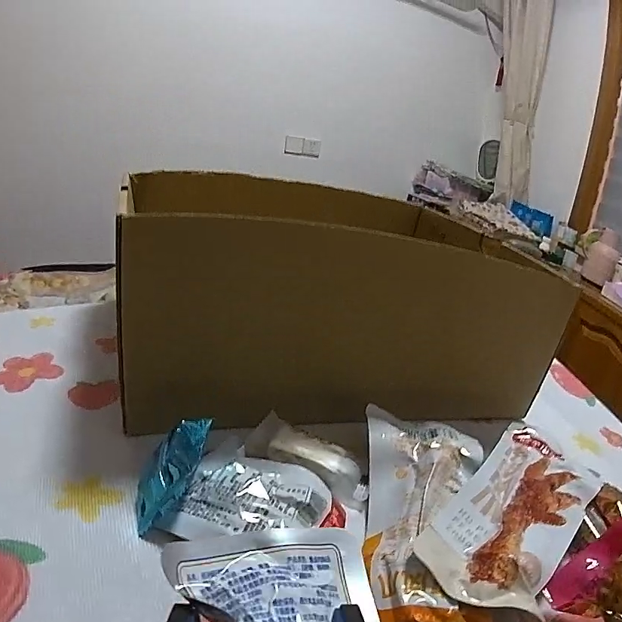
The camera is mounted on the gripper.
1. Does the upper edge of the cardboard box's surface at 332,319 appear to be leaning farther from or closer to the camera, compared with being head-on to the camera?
Closer
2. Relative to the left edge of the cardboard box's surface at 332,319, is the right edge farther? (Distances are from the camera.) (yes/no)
Yes
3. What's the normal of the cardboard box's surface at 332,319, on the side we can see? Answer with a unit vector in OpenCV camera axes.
x=0.33, y=0.42, z=-0.84
